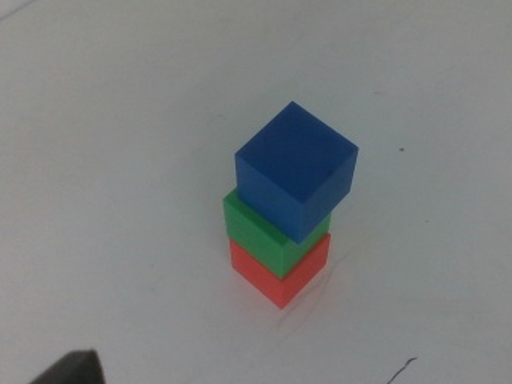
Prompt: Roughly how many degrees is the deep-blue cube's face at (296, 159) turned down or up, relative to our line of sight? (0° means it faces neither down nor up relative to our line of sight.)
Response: 31 degrees up

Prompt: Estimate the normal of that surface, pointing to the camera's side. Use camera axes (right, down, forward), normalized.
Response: (-0.04, -0.48, -0.88)

